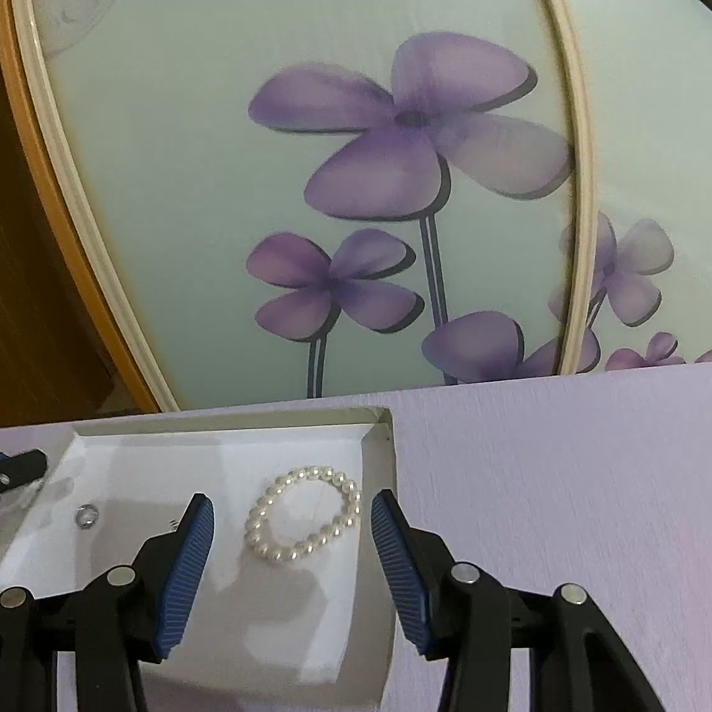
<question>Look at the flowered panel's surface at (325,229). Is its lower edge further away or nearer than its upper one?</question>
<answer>further away</answer>
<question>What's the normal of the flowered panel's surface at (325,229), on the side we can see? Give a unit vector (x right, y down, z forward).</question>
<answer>(0.01, 0.55, -0.83)</answer>
